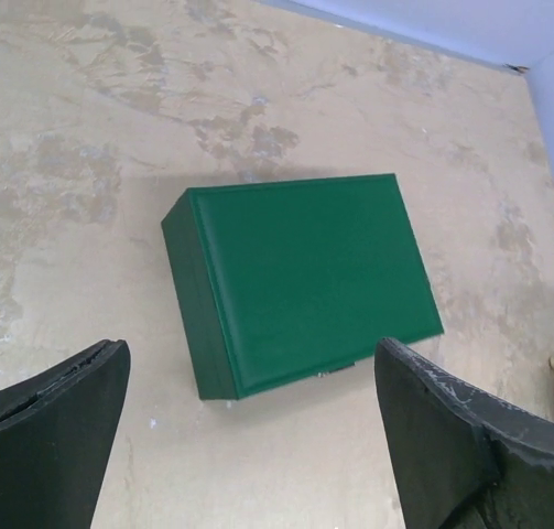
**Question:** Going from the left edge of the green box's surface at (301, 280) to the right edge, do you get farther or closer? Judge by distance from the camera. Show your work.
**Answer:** Normal (right, down, forward): x=0.45, y=-0.26, z=-0.85
Result: farther

